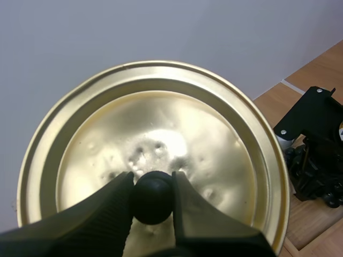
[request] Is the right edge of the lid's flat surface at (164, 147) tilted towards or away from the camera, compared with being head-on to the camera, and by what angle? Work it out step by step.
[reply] Normal (right, down, forward): x=-0.02, y=-0.14, z=-0.99
Result: Towards by 3 deg.
